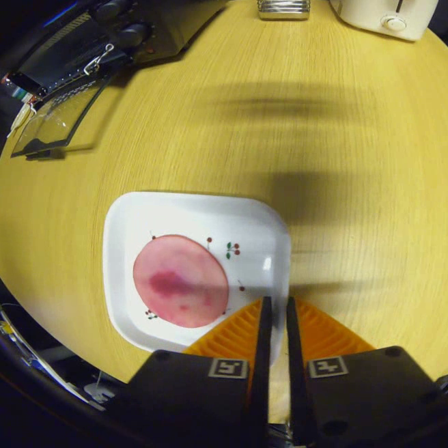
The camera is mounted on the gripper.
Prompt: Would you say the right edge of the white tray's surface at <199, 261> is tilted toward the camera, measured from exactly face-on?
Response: yes

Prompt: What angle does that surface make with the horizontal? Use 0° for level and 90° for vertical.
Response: 2°

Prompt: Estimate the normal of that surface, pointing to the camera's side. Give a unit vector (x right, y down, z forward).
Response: (-0.28, -0.07, -0.96)

